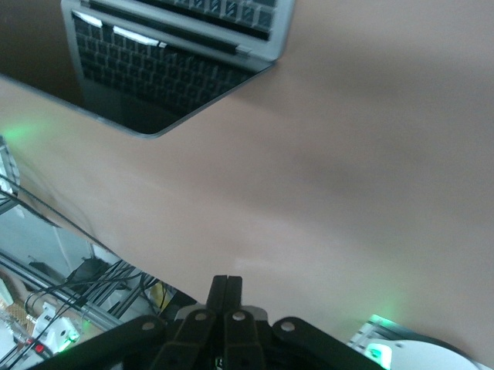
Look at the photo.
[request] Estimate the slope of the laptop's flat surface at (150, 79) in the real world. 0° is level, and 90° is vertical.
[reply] 87°
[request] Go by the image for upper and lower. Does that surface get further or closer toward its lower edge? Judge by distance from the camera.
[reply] closer
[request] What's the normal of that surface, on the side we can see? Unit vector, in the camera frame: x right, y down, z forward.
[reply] x=0.16, y=-0.72, z=-0.67
